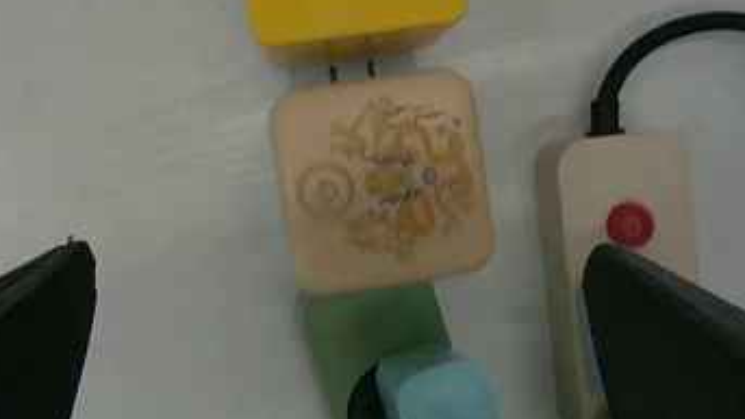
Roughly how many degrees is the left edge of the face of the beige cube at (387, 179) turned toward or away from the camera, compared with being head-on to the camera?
Toward the camera by 6 degrees.

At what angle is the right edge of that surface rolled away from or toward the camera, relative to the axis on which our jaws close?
Away from the camera by 3 degrees.

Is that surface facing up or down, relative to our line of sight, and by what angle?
Down by 1 degree.

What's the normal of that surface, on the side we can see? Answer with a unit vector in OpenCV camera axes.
x=0.09, y=0.06, z=-0.99

